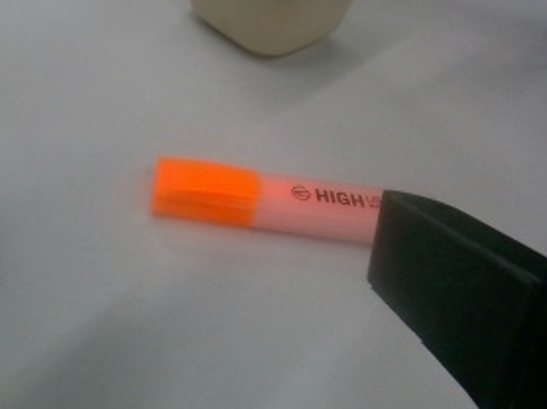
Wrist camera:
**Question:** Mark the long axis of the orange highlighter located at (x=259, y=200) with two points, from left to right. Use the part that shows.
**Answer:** (x=154, y=187) and (x=379, y=215)

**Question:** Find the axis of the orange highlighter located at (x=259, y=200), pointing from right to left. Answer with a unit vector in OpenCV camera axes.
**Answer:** x=-0.94, y=-0.12, z=-0.31

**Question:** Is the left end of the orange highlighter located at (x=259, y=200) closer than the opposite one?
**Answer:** yes

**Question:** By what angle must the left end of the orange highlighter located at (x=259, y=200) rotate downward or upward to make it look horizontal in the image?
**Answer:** turn it down by 7 degrees

